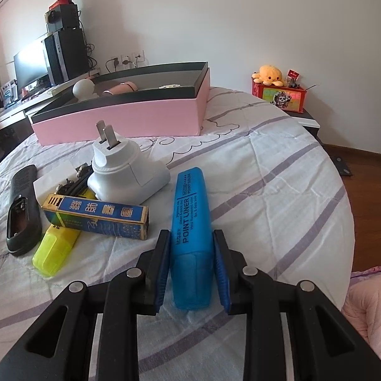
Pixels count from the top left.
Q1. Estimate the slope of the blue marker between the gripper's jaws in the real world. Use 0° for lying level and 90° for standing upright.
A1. 1°

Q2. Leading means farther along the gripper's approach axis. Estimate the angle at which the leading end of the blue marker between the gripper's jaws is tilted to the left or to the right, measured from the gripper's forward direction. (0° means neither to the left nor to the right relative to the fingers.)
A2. 0°

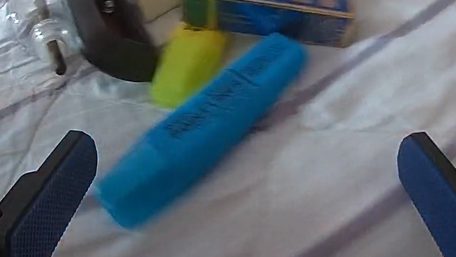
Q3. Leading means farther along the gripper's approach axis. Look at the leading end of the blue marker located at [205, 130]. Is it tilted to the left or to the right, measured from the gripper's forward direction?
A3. Right

